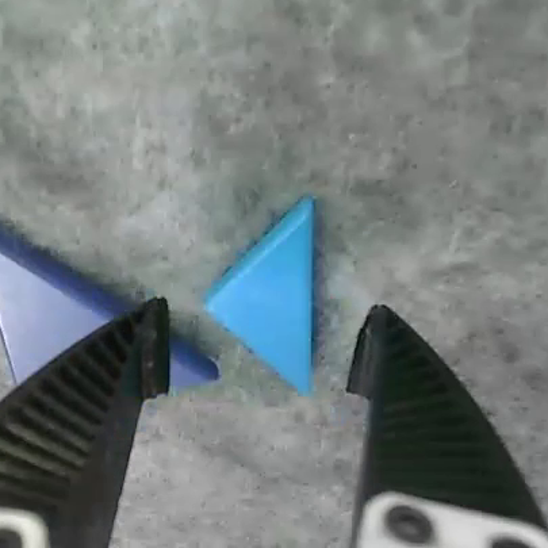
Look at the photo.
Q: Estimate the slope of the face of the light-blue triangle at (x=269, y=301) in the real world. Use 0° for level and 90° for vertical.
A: 2 degrees
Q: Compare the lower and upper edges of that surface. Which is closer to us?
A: the upper edge
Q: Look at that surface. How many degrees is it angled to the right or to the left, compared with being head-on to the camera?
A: 4 degrees to the right
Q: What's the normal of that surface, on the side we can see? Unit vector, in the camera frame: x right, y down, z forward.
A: [0.06, 0.47, -0.88]
